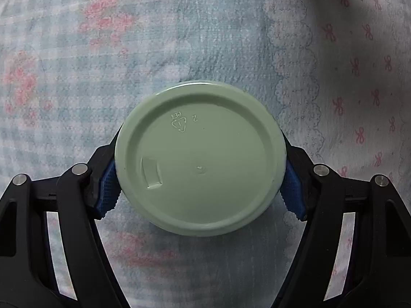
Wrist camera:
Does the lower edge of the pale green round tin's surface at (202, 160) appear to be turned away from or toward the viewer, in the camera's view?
Away from the viewer

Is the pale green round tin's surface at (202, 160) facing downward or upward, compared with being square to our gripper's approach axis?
Upward

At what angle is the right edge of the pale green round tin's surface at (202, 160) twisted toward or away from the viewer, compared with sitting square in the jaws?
1 degree away from the viewer

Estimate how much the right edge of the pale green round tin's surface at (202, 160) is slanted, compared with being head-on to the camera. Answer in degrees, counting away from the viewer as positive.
2

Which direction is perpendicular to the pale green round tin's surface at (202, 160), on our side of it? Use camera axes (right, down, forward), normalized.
(0.04, 0.27, -0.96)

